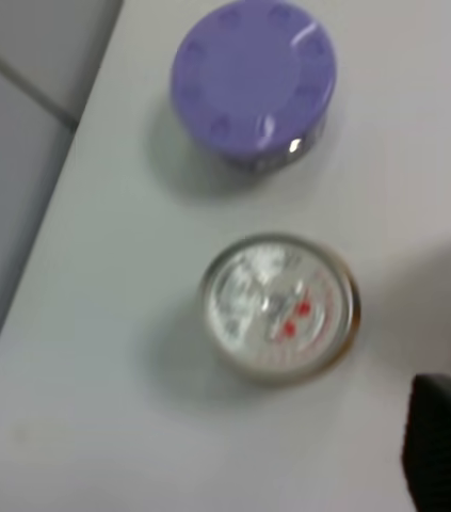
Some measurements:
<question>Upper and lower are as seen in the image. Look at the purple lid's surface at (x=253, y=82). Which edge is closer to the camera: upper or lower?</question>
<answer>lower</answer>
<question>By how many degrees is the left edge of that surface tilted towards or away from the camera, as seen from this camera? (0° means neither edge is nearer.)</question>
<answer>6 deg away</answer>
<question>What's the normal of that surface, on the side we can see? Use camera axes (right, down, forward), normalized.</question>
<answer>x=-0.13, y=-0.12, z=-0.98</answer>
